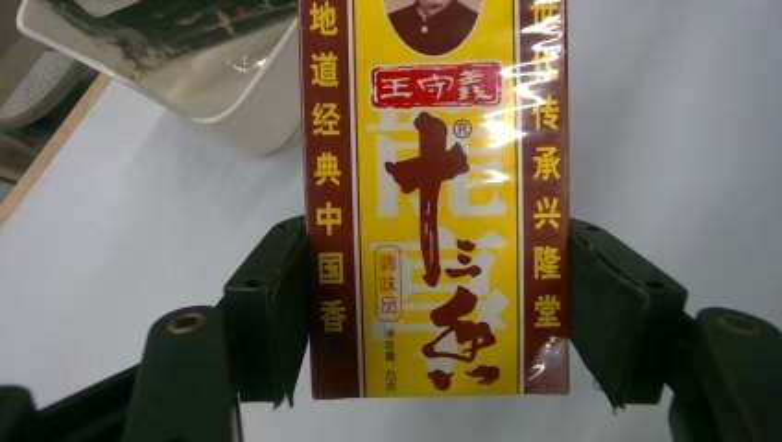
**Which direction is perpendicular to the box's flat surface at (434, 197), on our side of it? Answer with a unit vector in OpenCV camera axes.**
[-0.02, 0.07, -1.00]

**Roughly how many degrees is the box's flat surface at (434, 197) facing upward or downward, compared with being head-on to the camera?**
1° downward.

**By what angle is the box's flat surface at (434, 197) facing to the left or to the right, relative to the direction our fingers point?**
1° to the left.

